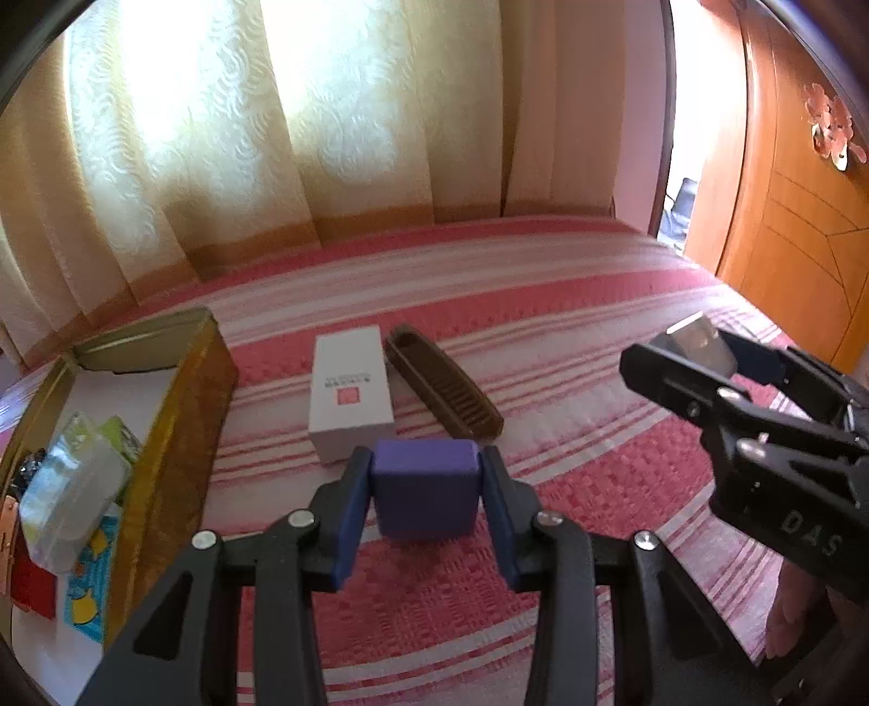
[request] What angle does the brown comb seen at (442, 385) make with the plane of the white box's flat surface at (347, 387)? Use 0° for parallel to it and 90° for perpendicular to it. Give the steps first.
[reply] Ends: lower (492, 441); upper (392, 330)
Axis, upper to lower (right, down, forward): [0.52, 0.54, -0.66]
Other normal: [-0.01, -0.76, -0.64]
Result: 1°
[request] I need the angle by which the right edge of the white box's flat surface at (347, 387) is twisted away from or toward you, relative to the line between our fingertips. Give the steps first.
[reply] Normal (right, down, forward): [-0.01, -0.76, -0.64]
Line between the fingertips: [1.00, 0.01, 0.04]
Result: toward by 2°
